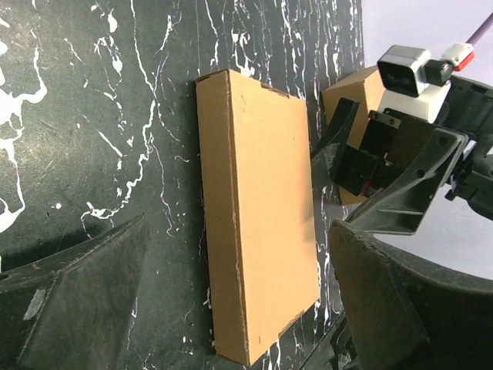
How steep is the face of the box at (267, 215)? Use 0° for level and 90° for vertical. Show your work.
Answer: Normal (right, down, forward): x=0.83, y=-0.05, z=-0.56
Up: x=0.84, y=-0.04, z=-0.55
Result: 1°.
